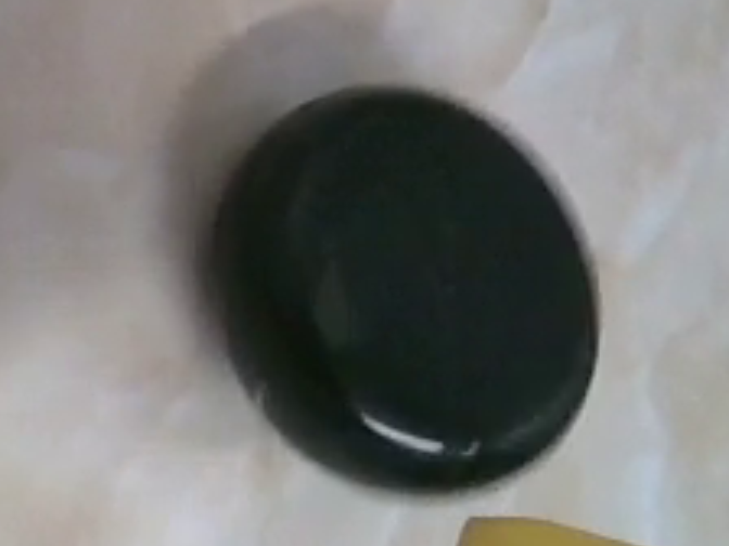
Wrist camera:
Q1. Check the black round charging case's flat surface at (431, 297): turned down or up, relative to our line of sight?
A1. up

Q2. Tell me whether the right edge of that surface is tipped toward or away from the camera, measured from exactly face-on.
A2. away from the camera

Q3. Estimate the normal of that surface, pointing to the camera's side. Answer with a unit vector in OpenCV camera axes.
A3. x=0.56, y=-0.14, z=-0.81

